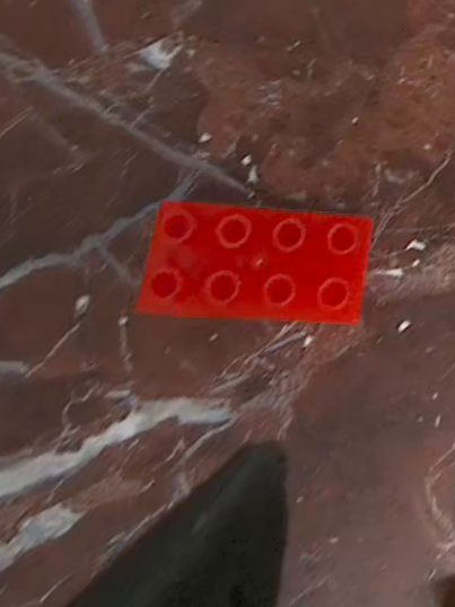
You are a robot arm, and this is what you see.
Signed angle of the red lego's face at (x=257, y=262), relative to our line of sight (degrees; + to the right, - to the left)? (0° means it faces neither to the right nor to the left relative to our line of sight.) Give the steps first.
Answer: Normal (right, down, forward): [-0.20, -0.06, -0.98]
Result: -10
